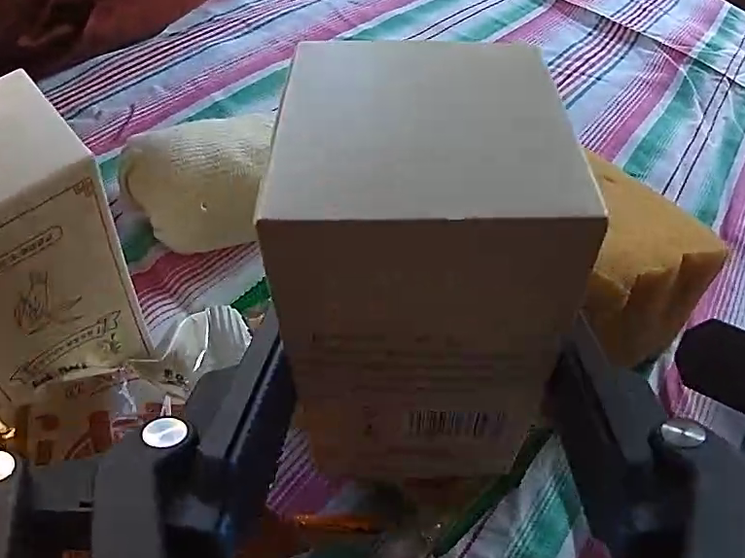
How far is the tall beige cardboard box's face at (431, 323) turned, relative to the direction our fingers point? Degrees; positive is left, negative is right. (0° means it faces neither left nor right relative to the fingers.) -1
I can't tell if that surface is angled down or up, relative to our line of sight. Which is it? Down
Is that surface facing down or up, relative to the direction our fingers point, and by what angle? 21° down
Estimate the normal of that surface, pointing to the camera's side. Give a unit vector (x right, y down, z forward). [-0.04, 0.74, -0.67]
